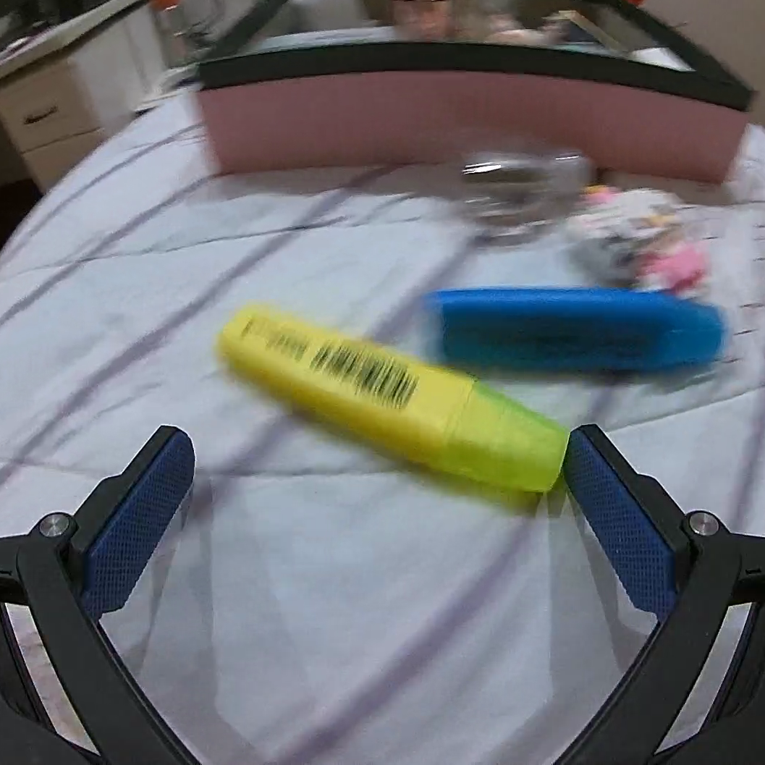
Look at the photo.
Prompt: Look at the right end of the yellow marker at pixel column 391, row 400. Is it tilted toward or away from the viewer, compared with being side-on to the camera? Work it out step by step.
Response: Ends: right column 562, row 463; left column 223, row 327
Axis, left to right (right, down, forward): [0.89, 0.36, -0.28]
Result: toward

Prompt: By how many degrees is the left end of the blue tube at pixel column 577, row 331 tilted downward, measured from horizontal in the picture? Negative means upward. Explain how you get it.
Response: Ends: left column 426, row 329; right column 725, row 331
Result: 0

